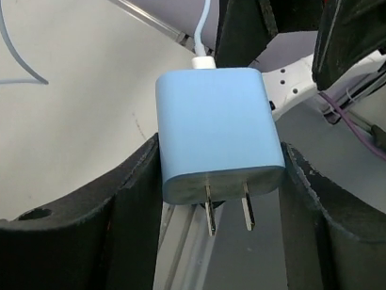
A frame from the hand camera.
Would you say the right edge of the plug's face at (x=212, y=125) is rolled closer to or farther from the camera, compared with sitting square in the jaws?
Farther from the camera.
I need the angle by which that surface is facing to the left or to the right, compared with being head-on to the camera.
6 degrees to the right.
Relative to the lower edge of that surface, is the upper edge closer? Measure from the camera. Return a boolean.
False
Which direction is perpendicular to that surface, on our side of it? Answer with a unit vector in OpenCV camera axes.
[0.05, -0.46, -0.88]
